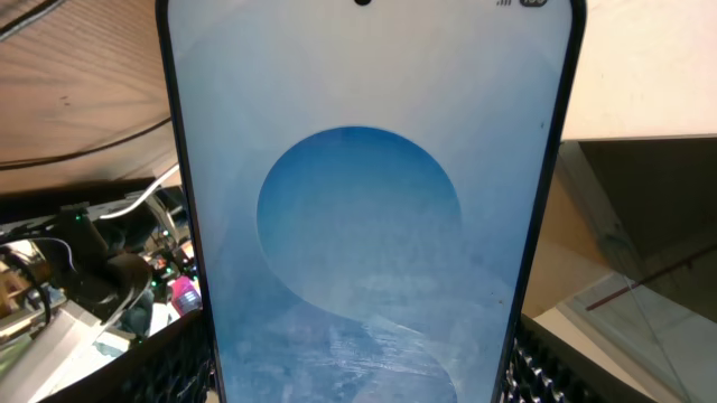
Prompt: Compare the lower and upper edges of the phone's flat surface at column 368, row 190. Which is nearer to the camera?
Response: upper

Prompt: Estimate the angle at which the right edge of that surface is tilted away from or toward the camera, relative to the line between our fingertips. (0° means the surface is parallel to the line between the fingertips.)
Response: 0 degrees

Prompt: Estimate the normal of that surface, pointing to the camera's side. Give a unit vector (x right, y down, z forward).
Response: (-0.01, 0.37, -0.93)

